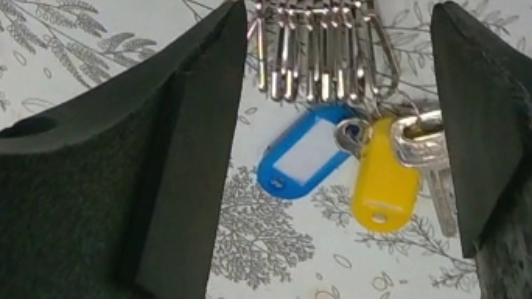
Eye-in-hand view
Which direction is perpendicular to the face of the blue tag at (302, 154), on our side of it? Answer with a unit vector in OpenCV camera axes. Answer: (-0.16, 0.63, -0.76)
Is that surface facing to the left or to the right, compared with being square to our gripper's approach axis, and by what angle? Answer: To the left by 4°
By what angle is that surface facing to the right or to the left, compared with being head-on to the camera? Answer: To the left by 9°
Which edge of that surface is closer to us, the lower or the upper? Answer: The upper edge
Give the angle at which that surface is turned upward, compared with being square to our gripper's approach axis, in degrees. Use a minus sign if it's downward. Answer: 30
